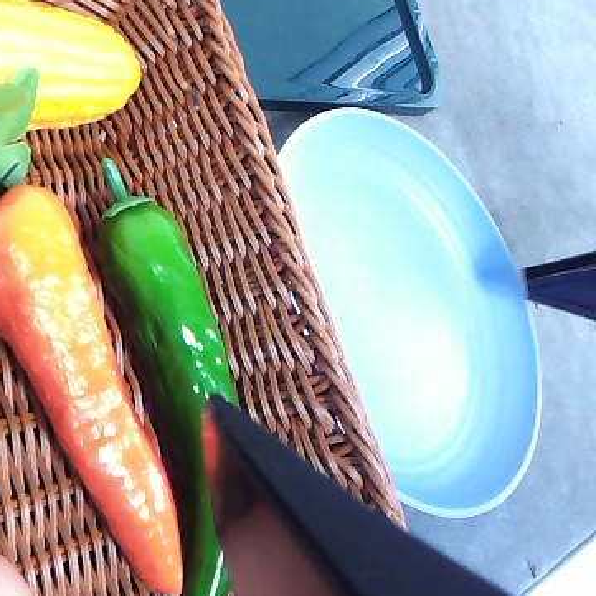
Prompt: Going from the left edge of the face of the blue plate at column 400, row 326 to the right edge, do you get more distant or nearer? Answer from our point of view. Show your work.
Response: Normal (right, down, forward): x=0.71, y=-0.25, z=-0.65
Result: more distant

